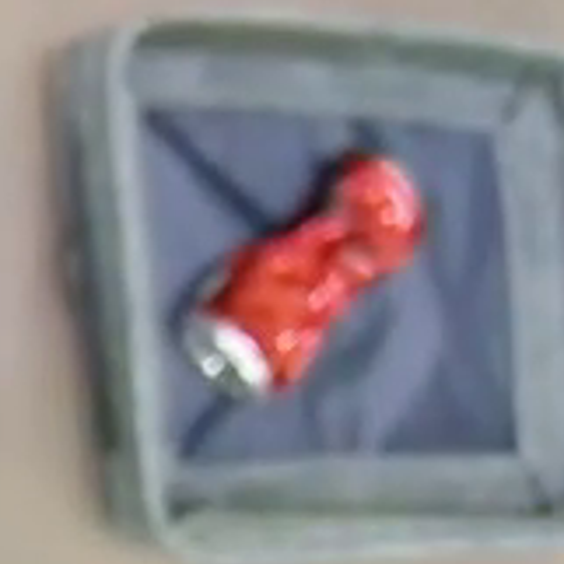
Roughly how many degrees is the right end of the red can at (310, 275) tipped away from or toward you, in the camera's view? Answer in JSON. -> {"direction": "away", "degrees": 23}
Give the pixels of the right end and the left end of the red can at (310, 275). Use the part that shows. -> (413, 179) and (205, 372)
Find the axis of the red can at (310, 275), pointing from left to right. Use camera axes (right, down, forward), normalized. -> (0.69, -0.62, 0.36)
